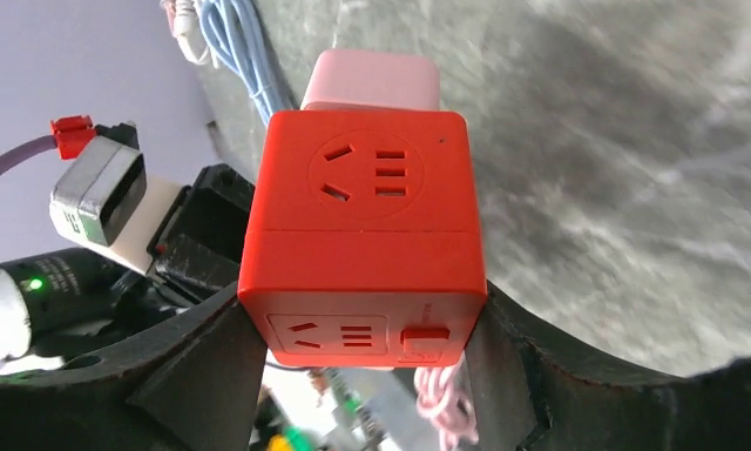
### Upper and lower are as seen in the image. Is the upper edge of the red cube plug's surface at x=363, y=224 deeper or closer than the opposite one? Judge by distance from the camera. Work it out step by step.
Normal (right, down, forward): [-0.02, -0.49, -0.87]
Result: deeper

